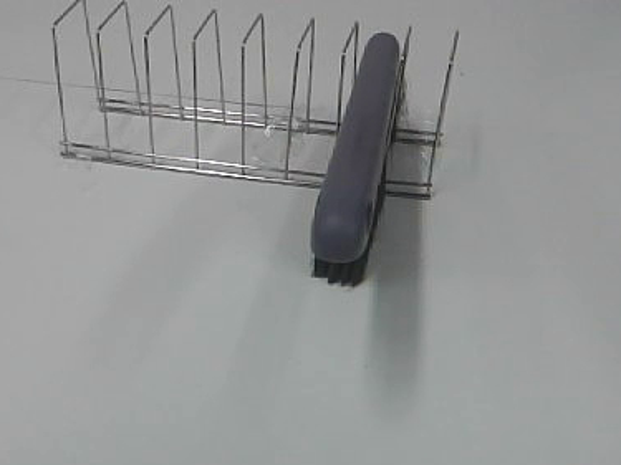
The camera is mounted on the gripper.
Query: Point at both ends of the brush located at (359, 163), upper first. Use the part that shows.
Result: (388, 33) and (333, 282)
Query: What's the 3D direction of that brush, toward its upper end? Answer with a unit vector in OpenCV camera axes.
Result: x=0.14, y=-0.50, z=0.85
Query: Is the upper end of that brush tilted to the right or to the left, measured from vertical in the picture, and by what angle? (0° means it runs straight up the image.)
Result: 13° right
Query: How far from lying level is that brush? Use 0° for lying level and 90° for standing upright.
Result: 5°
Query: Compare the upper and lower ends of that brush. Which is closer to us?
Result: lower
